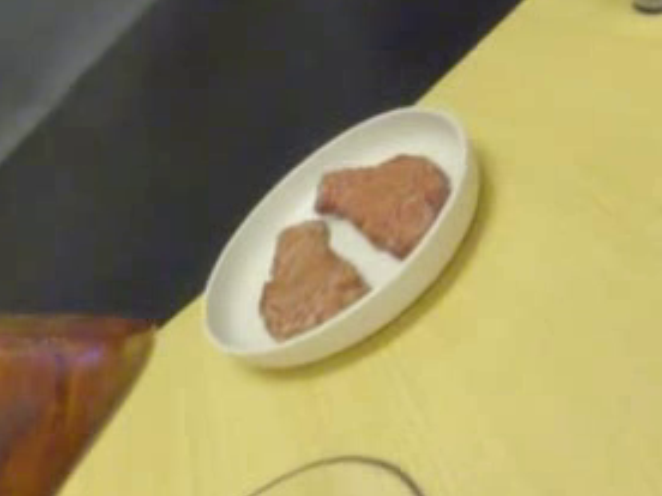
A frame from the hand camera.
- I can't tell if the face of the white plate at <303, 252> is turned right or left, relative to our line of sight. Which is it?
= left
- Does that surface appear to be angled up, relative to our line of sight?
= yes
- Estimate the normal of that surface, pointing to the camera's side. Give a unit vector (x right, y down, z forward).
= [-0.61, -0.64, -0.47]
